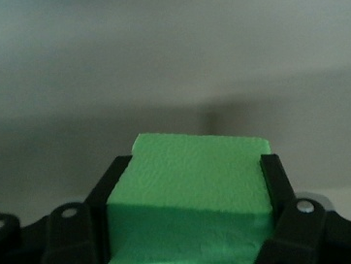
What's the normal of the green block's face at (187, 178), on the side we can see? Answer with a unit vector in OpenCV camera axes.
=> [-0.01, -0.88, -0.47]
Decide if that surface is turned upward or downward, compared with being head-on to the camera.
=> upward
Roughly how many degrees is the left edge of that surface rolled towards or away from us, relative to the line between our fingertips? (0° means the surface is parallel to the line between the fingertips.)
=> 2 degrees towards us
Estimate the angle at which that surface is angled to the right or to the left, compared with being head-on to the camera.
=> 1 degree to the left
